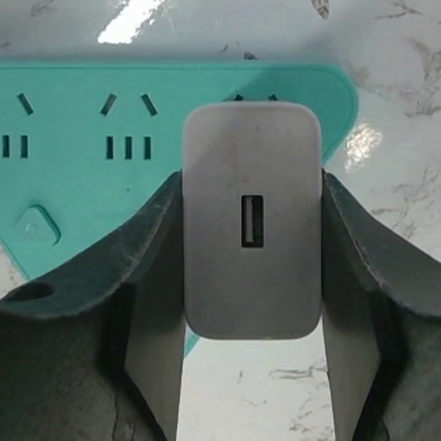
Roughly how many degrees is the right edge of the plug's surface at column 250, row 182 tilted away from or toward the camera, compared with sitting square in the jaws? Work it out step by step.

Normal (right, down, forward): (-0.10, 0.30, -0.95)
Line between the fingertips: (1.00, 0.00, -0.07)
Result: 2° toward the camera.

